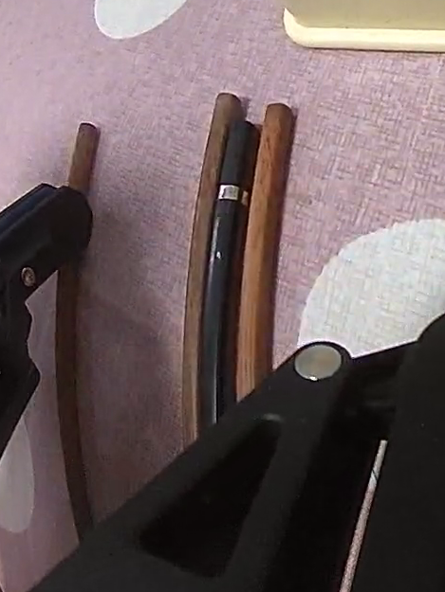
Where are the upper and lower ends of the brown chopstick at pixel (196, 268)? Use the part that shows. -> (226, 92) and (191, 446)
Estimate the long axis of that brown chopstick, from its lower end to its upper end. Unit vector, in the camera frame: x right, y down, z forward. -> (0.14, -0.99, 0.09)
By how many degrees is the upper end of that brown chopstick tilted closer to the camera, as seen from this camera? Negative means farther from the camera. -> -8
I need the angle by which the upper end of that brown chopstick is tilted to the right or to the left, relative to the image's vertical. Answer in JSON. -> {"direction": "right", "degrees": 6}
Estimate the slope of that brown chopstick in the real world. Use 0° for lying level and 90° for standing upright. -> 2°
